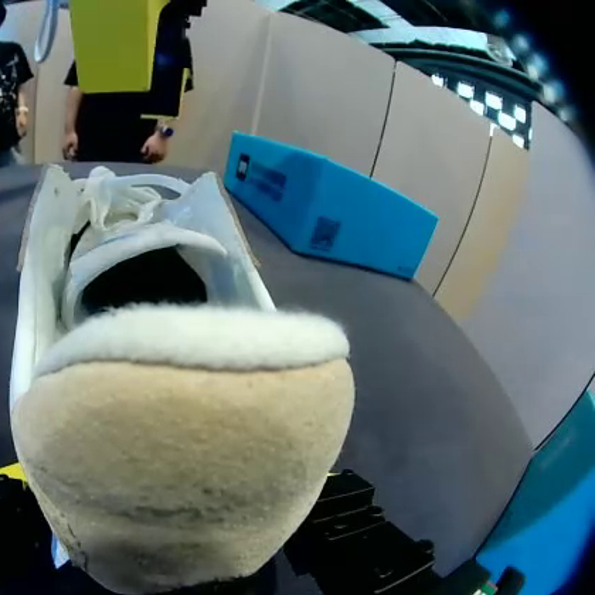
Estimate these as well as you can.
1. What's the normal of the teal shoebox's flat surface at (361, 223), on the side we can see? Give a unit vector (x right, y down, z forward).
(0.43, 0.57, -0.69)
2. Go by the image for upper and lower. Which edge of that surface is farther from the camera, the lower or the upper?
The lower edge.
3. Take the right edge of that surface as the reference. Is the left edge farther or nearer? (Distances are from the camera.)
Nearer.
